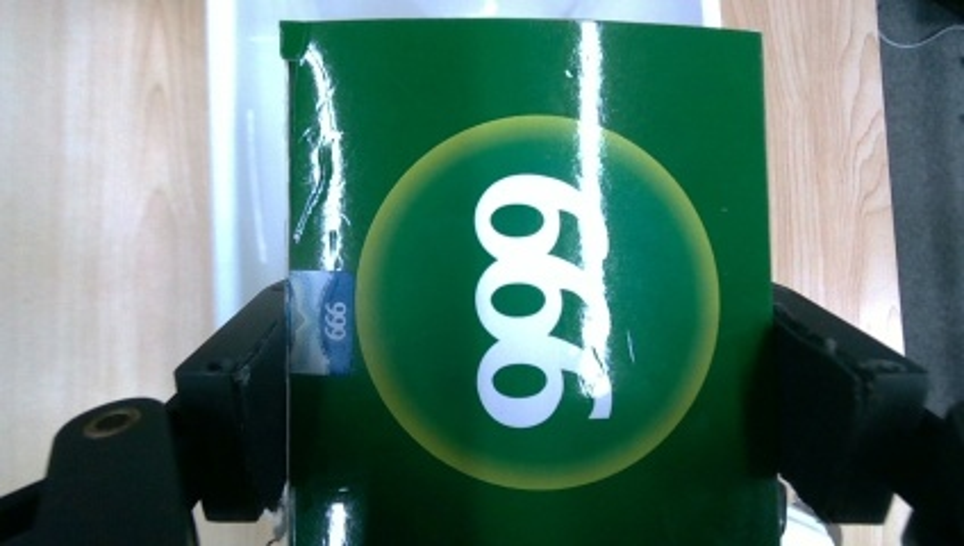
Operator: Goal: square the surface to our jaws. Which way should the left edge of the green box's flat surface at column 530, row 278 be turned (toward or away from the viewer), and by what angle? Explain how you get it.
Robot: Normal (right, down, forward): [0.04, 0.00, -1.00]
Line between the fingertips: [1.00, 0.01, 0.01]
Result: Turn it 2° away from the viewer
